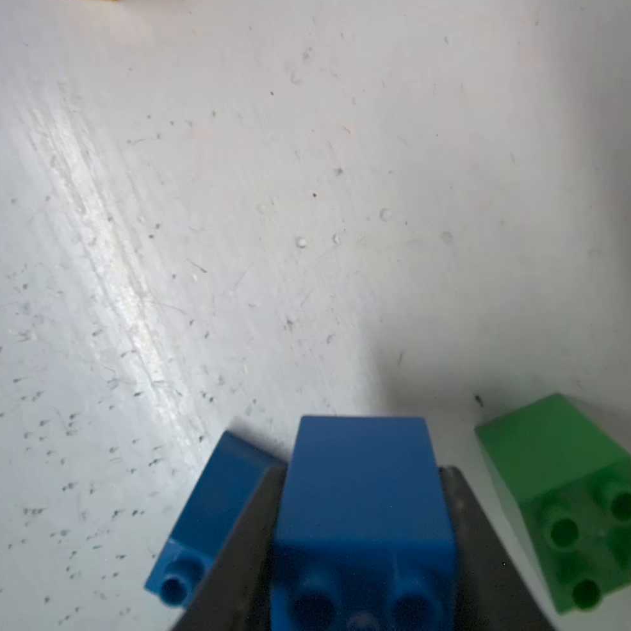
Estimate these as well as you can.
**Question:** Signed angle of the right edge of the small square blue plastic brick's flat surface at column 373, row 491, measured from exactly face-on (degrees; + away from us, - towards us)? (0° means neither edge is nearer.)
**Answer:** 0

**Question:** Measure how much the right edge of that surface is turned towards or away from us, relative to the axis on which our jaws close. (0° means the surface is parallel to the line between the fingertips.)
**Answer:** 1 degree towards

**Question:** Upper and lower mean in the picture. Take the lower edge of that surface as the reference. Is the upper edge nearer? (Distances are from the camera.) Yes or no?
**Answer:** no

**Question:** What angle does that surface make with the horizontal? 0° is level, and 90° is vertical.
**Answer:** 86 degrees

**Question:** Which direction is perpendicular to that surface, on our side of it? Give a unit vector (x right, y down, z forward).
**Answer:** x=-0.03, y=-0.96, z=-0.29

